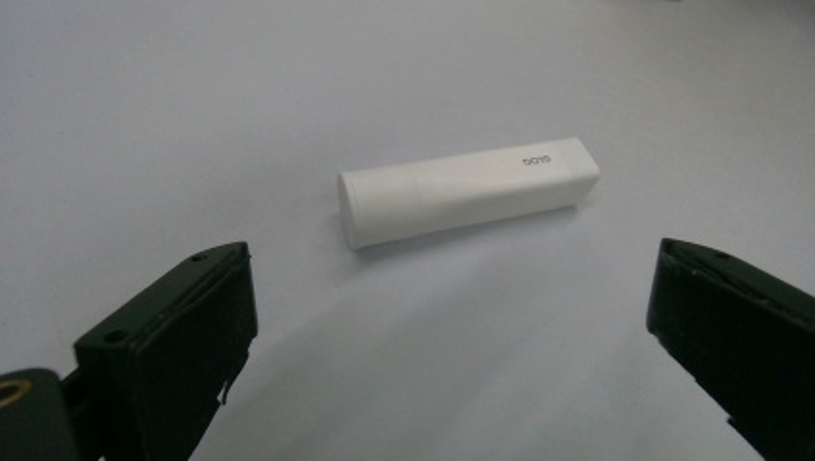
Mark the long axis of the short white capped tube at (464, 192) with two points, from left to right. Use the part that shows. (342, 218) and (598, 164)
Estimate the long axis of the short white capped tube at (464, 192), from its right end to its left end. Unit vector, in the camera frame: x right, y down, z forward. x=-0.94, y=0.22, z=-0.26
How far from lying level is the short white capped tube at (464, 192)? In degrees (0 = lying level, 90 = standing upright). 1 deg.
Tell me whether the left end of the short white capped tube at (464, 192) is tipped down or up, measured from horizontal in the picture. Down.
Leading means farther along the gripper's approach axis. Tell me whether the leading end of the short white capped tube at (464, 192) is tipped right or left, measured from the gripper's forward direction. Right.
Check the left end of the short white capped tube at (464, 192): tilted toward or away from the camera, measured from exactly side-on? Toward.
